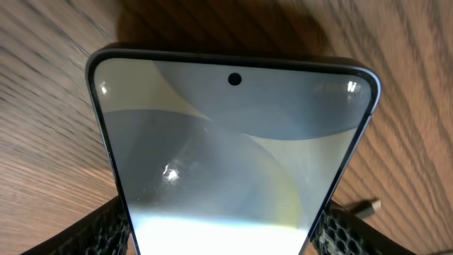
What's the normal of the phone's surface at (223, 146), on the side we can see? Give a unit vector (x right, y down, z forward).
x=-0.01, y=0.52, z=-0.85

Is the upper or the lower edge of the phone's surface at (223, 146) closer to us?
the upper edge

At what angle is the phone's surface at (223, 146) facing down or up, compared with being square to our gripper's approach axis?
down by 6°

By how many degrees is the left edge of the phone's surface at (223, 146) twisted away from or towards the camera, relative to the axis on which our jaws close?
0°

